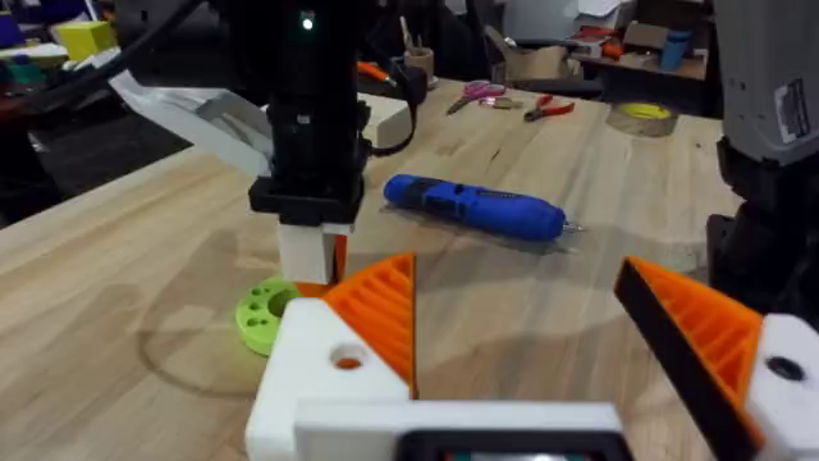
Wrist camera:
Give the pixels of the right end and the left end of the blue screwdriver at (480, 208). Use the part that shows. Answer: (582, 231) and (384, 186)
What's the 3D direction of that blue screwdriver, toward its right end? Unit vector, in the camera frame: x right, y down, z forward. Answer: (0.88, 0.24, -0.40)
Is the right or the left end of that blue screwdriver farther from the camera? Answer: the left end
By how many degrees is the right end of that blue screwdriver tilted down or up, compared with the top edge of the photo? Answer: down by 13 degrees
